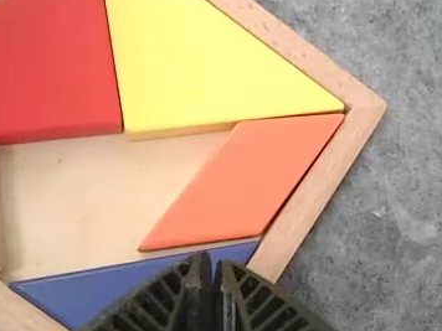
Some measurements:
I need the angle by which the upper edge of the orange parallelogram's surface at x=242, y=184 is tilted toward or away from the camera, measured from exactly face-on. 13° away.
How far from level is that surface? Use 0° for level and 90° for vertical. 1°.
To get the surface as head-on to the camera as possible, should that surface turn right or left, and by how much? Turn it 11° left.
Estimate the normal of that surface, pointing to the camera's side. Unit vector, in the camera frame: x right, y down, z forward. [0.15, -0.24, -0.96]
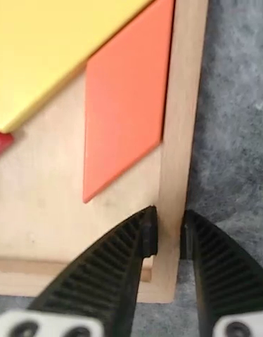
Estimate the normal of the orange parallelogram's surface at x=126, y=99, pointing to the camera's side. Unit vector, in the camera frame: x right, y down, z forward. [-0.15, 0.26, -0.95]
